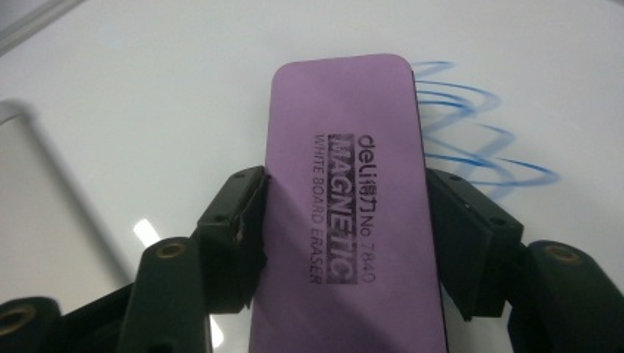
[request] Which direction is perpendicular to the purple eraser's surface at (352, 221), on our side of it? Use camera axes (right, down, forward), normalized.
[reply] x=-0.14, y=-0.32, z=-0.94
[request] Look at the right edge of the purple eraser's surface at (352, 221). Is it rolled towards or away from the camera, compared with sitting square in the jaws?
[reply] towards
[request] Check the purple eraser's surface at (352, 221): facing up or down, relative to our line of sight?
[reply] up
